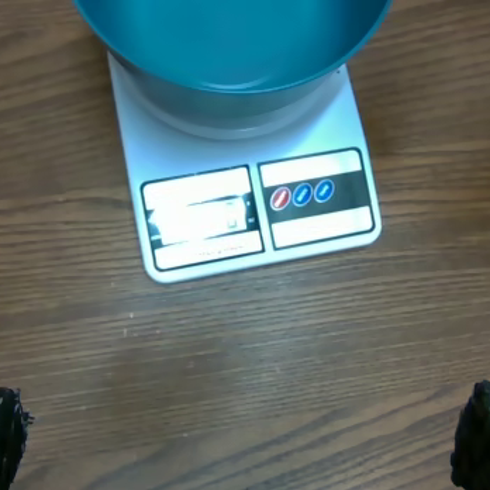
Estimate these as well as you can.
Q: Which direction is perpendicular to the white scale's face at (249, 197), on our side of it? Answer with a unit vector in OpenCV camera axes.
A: x=0.11, y=-0.07, z=-0.99
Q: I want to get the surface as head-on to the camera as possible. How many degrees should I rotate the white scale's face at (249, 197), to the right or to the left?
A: turn it 7 deg left
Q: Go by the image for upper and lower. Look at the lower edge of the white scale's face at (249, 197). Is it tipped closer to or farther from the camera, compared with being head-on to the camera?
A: closer
